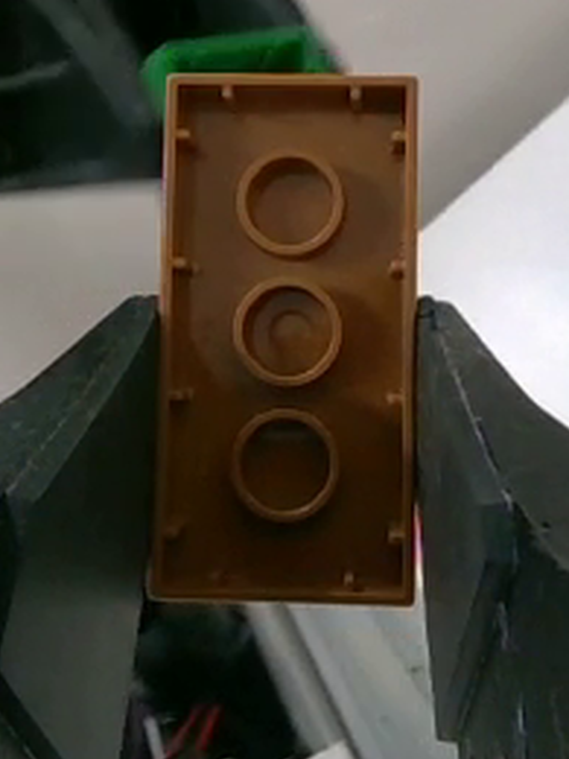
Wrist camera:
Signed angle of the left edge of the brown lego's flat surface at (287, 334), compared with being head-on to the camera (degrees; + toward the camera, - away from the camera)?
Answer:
-2
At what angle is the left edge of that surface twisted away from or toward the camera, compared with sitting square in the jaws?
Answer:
toward by 1°
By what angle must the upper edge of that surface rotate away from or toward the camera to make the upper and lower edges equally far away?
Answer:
turn it toward the camera by 7°
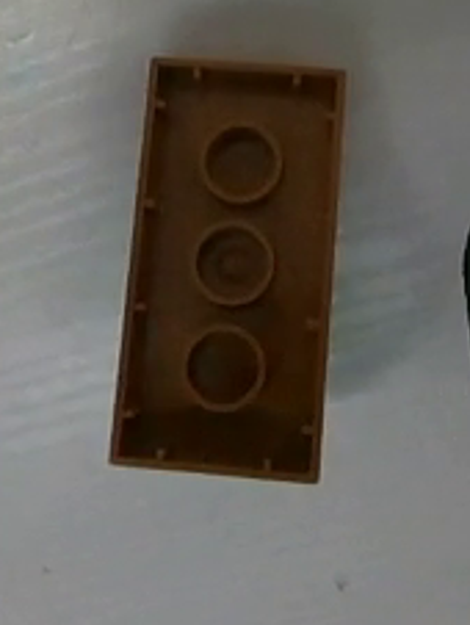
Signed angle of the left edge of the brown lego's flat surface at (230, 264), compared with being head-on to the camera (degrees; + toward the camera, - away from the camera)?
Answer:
-5
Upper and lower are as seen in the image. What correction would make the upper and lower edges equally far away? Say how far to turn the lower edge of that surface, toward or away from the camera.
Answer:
turn it away from the camera by 2°
